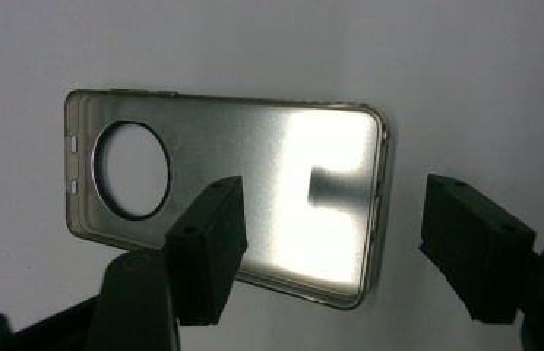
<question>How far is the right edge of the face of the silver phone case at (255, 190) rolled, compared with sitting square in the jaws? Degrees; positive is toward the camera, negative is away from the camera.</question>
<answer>22</answer>
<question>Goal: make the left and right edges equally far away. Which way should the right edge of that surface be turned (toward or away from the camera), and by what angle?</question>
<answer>Turn it away from the camera by 32°</answer>
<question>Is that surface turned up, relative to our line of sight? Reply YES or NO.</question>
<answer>NO</answer>
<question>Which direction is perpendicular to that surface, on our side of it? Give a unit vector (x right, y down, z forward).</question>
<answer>x=-0.48, y=0.09, z=-0.88</answer>
